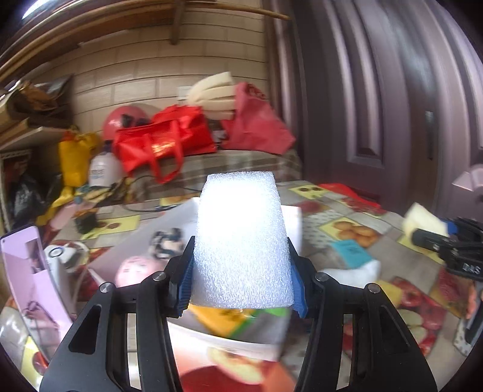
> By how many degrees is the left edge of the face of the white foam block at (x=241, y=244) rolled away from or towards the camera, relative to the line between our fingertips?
Away from the camera by 4 deg.
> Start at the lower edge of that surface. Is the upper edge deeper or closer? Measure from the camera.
Deeper.
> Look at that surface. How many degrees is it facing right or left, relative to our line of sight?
Left by 2 deg.
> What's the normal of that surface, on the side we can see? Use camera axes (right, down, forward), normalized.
x=-0.04, y=-0.57, z=-0.82
